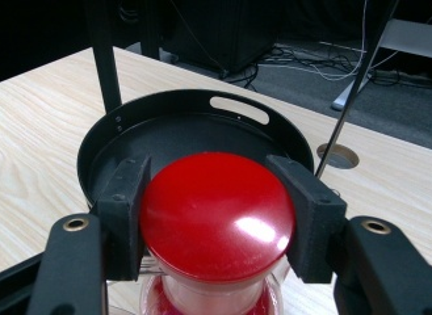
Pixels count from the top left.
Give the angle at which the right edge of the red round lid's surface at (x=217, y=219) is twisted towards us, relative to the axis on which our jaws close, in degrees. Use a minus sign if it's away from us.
1
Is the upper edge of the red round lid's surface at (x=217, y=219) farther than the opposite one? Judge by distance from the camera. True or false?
True
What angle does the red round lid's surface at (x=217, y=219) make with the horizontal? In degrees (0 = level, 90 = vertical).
2°
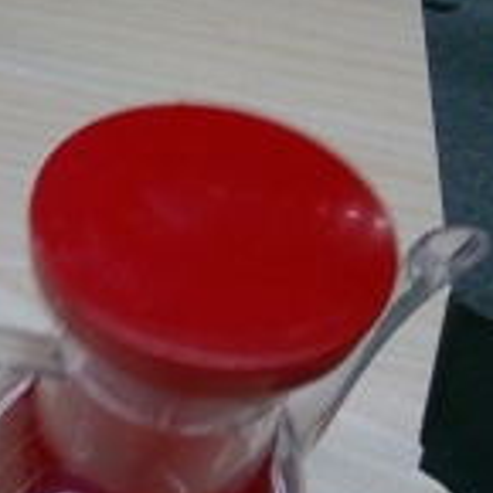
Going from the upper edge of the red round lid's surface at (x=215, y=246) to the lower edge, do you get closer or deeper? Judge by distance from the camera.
Closer
